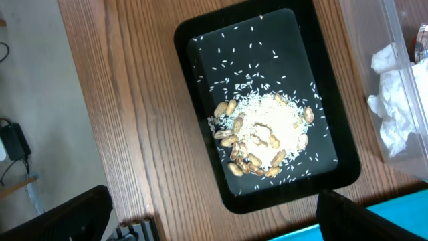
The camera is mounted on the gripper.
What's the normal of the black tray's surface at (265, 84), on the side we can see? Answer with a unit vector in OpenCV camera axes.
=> [-0.07, 0.03, -1.00]
